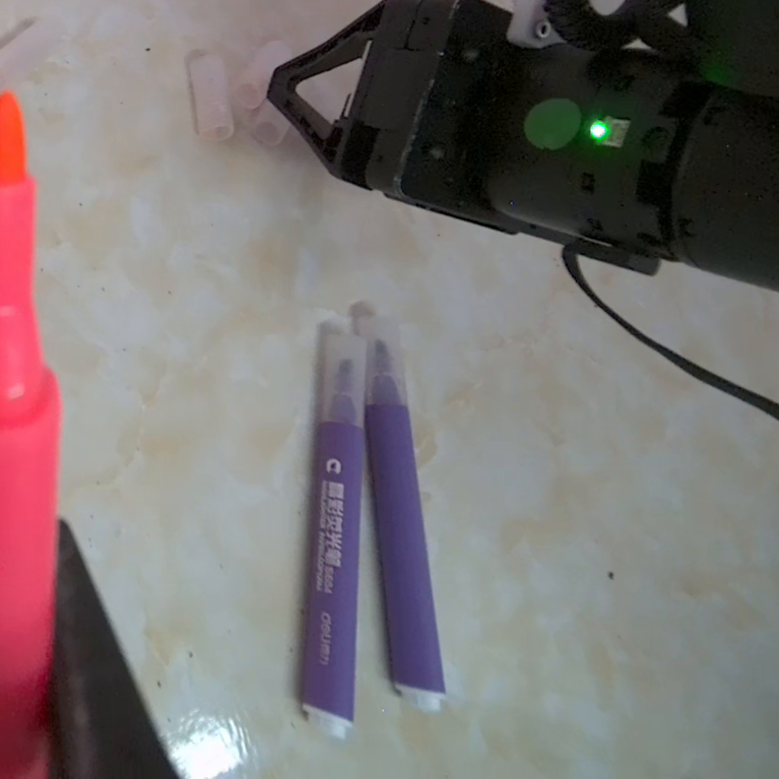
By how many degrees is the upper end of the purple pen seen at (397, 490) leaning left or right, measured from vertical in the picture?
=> Left by 6 degrees.
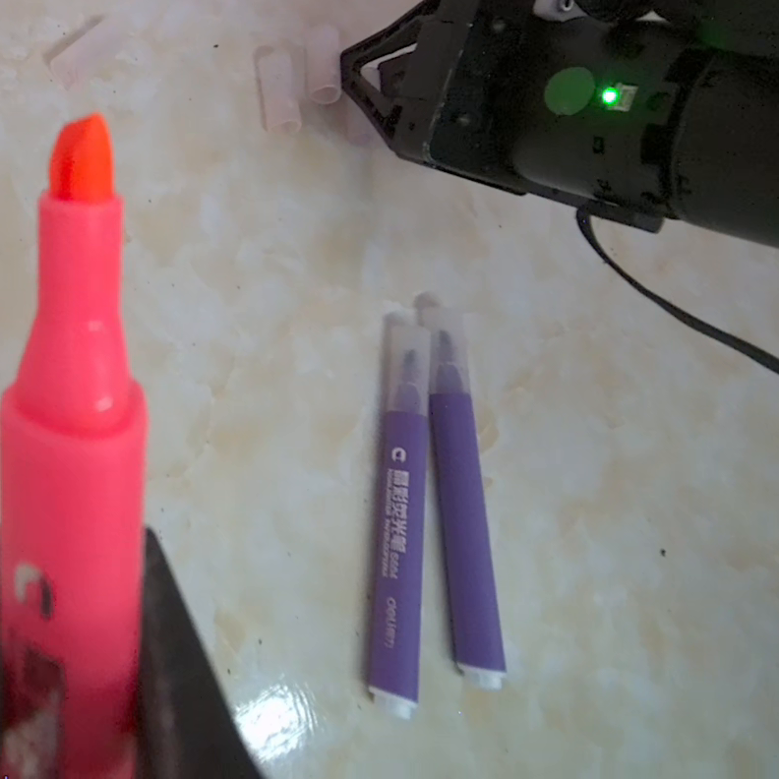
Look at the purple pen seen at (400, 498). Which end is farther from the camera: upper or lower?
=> The upper end.
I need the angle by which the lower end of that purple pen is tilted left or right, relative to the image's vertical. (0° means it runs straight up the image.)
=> Left by 2 degrees.
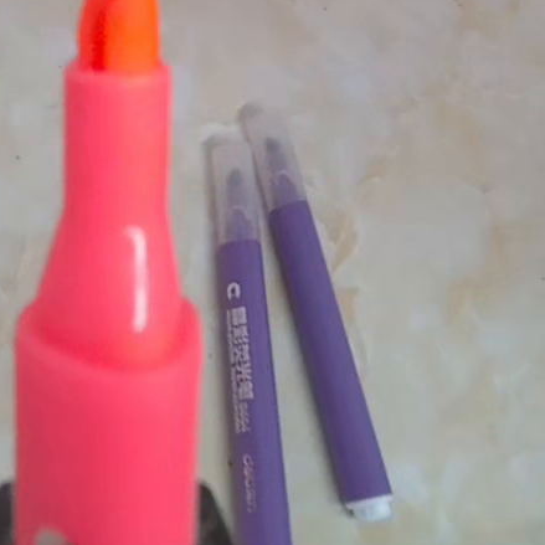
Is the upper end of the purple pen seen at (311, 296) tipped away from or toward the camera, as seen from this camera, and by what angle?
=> Away from the camera by 11 degrees.
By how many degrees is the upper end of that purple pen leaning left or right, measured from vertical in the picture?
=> Left by 15 degrees.
